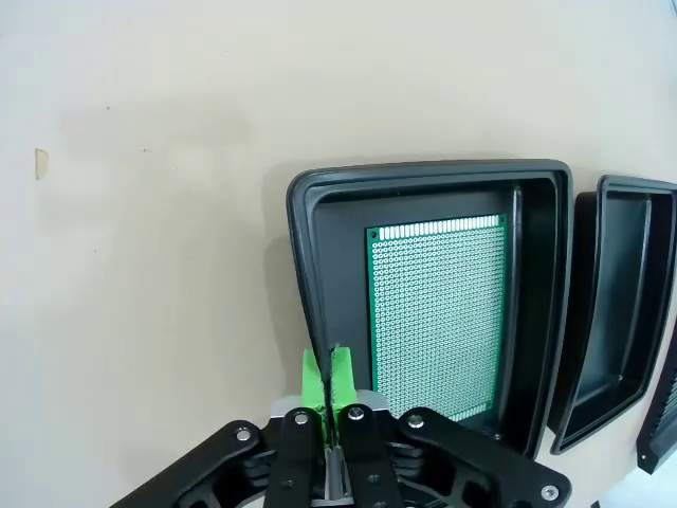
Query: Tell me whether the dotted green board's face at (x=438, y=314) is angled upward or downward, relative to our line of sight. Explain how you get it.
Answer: Normal (right, down, forward): x=0.28, y=0.18, z=-0.94
Result: Down.
